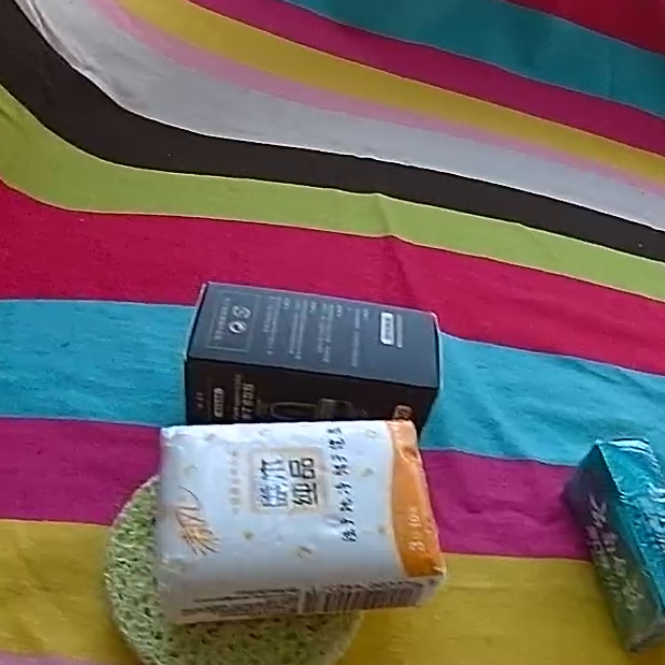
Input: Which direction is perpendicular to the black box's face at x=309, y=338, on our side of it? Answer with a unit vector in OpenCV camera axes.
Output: (0.16, -0.70, -0.70)
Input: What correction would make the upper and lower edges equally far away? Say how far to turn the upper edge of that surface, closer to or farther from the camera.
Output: turn it closer to the camera by 44 deg
